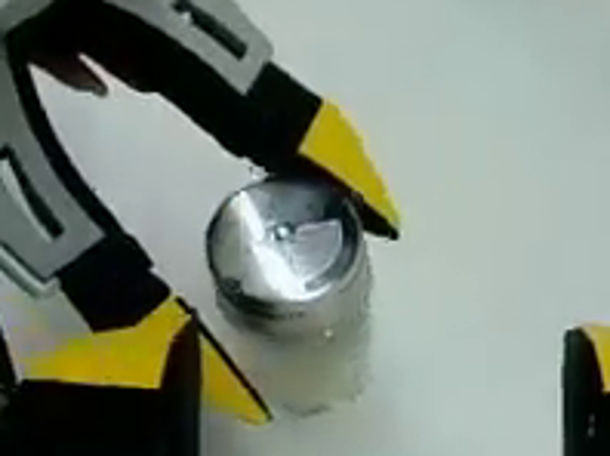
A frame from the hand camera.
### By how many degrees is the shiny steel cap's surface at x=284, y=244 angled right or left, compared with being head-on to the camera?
6 degrees left.

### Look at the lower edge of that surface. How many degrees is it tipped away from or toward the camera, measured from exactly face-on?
27 degrees toward.

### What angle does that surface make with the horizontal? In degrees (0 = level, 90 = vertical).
5 degrees.

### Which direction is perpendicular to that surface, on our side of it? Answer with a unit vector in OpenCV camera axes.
x=-0.07, y=-0.48, z=-0.88

